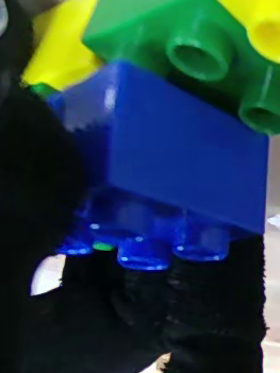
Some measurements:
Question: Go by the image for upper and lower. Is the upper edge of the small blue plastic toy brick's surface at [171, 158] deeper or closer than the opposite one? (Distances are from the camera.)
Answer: Deeper.

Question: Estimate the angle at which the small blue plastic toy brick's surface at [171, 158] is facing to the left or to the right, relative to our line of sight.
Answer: 34° right.

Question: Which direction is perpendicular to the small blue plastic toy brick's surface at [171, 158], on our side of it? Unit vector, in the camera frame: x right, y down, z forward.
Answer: x=0.51, y=-0.17, z=-0.84

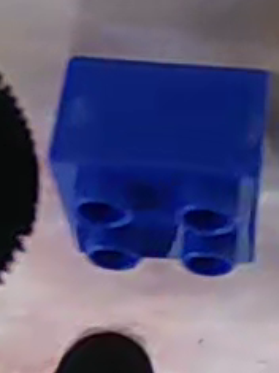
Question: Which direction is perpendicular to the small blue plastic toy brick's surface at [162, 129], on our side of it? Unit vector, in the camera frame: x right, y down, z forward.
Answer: x=-0.03, y=-0.63, z=-0.77

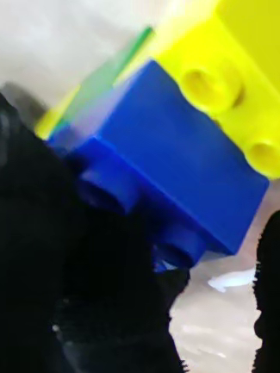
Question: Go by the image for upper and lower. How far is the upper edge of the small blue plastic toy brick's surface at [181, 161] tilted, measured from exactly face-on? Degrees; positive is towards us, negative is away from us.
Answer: -5

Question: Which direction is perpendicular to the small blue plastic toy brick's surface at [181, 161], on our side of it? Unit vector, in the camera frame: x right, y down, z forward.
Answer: x=0.38, y=-0.04, z=-0.92

